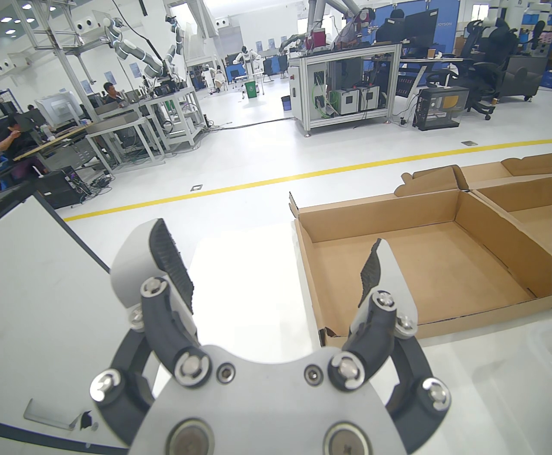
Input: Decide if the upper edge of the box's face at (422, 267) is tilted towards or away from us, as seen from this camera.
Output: away
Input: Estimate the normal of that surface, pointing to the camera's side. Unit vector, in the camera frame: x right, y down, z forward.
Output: x=-0.16, y=-0.76, z=-0.63
